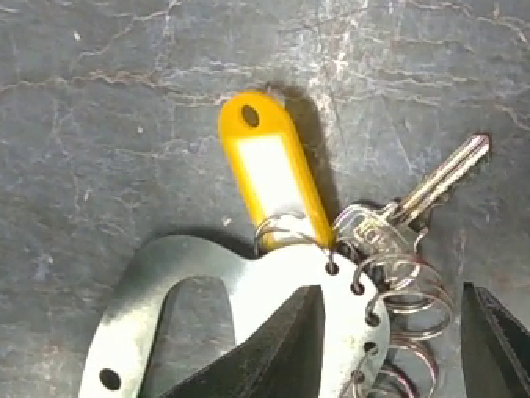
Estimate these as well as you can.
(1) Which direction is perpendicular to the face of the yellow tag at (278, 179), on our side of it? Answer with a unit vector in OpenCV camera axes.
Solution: x=-0.41, y=0.40, z=-0.82
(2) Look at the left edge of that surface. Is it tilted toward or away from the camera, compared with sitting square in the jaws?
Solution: Away.
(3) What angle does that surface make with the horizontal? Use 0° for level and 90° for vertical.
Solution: 6°.
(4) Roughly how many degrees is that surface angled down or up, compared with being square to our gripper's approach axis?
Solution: Up by 25°.
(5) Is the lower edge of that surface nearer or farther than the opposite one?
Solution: Farther.
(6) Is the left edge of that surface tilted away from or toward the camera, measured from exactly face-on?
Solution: Away.
